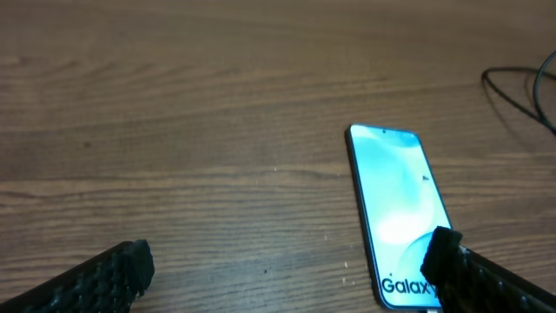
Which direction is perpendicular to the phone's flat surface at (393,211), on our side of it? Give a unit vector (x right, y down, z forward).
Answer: (0.19, -0.57, -0.80)
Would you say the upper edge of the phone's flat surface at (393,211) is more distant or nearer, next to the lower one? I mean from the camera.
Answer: More distant
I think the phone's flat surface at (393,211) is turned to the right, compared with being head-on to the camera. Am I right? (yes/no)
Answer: Yes
